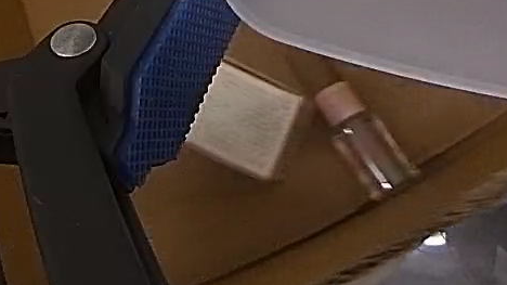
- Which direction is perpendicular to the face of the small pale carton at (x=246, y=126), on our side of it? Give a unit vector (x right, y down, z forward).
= (-0.17, -0.05, -0.98)
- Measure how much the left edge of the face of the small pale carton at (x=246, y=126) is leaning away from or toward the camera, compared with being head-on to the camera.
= away by 10°
